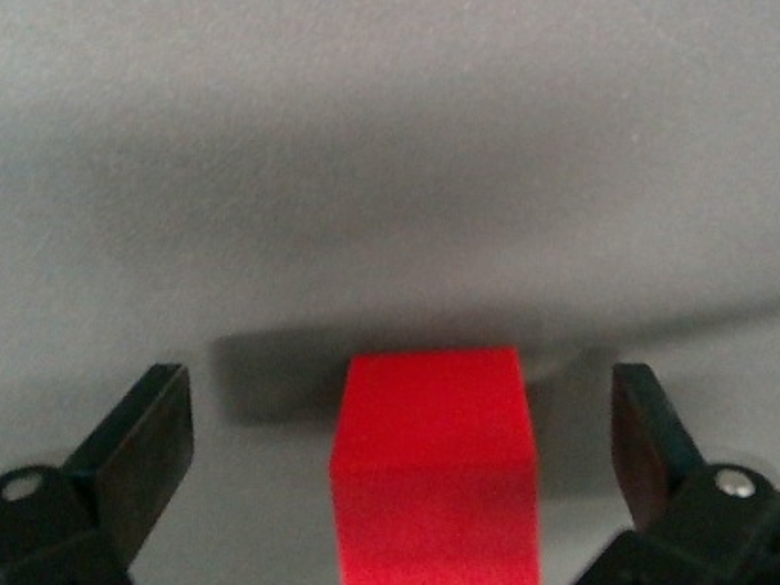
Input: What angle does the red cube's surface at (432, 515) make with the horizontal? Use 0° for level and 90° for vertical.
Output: 1°
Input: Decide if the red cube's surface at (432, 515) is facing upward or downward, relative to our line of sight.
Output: Downward
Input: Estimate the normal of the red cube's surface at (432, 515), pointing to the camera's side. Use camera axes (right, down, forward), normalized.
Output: [-0.04, 0.44, -0.90]
